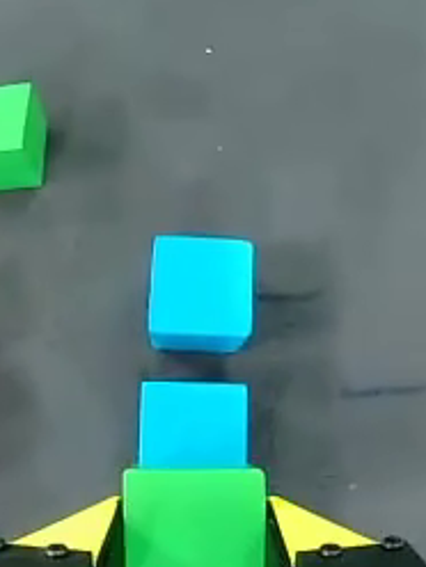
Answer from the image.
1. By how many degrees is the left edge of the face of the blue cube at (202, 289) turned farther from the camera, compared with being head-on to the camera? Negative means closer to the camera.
-1
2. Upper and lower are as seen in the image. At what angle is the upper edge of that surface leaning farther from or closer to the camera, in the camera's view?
15° farther.
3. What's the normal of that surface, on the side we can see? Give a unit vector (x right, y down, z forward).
x=0.03, y=-0.28, z=-0.96
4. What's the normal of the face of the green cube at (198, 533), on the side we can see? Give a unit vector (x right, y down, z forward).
x=0.07, y=-0.37, z=-0.93
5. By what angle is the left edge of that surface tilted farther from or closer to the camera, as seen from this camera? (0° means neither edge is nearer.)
2° closer.
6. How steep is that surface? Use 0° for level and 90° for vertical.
5°.
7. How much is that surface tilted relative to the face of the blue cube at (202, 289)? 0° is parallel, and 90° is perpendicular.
6°.
